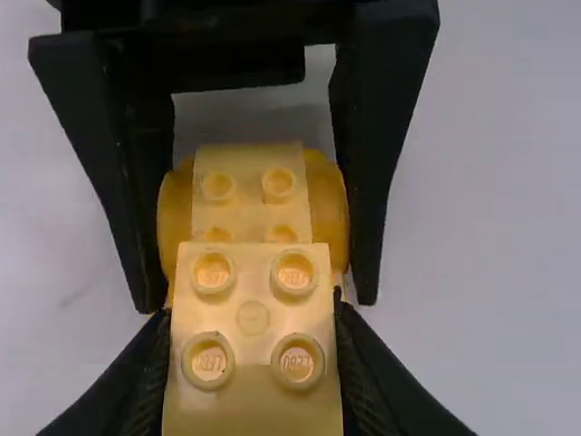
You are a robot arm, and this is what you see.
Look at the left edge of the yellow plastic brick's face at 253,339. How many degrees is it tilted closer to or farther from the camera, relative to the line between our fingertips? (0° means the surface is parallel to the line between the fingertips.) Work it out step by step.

Normal (right, down, forward): x=0.06, y=-0.39, z=-0.92
Line between the fingertips: x=1.00, y=-0.01, z=0.08
Result: farther by 1°

